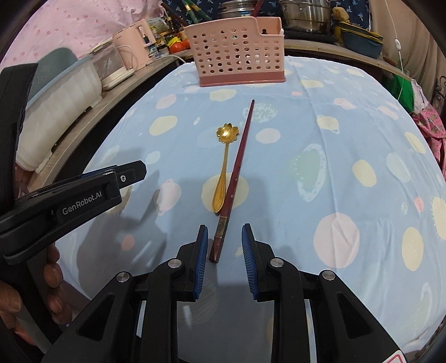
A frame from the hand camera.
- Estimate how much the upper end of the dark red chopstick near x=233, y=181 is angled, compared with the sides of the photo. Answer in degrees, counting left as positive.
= -14
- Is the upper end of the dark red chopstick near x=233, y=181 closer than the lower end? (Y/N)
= N
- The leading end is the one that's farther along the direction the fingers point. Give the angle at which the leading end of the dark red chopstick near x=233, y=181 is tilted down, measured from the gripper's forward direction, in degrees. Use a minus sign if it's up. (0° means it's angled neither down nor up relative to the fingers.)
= -43
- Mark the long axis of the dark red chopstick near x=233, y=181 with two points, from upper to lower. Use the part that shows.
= x=253, y=99 and x=212, y=262
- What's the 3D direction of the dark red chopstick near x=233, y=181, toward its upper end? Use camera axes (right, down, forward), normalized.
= [0.24, -0.80, 0.55]
